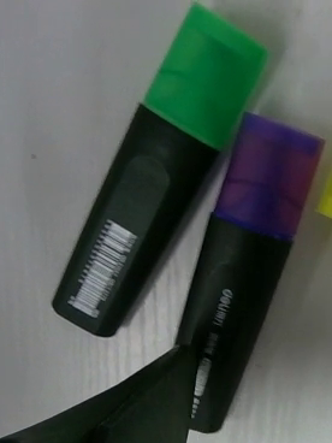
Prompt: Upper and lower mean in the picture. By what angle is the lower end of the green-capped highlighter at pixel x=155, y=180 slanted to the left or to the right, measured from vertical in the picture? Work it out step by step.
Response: Ends: lower x=81, y=328; upper x=234, y=26
Result: 27 degrees to the left

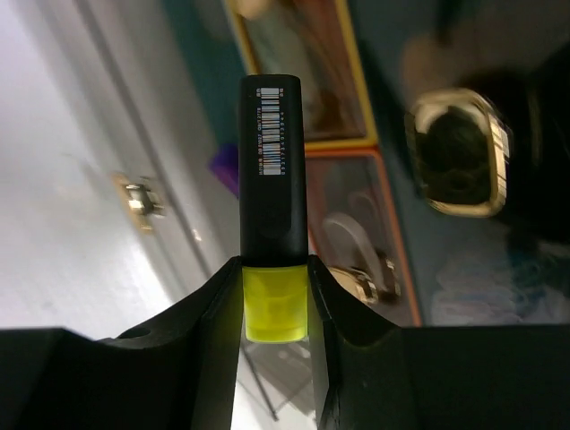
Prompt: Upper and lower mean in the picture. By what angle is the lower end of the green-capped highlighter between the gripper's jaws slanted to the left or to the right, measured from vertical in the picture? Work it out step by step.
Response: Ends: lower x=275, y=342; upper x=269, y=75
Result: 1 degree to the right

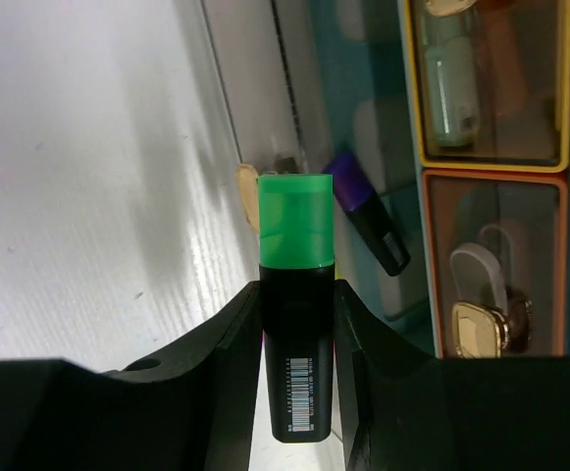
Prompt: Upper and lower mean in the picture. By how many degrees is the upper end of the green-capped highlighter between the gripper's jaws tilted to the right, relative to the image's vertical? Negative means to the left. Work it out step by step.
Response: Ends: upper x=296, y=174; lower x=301, y=441
Result: -1

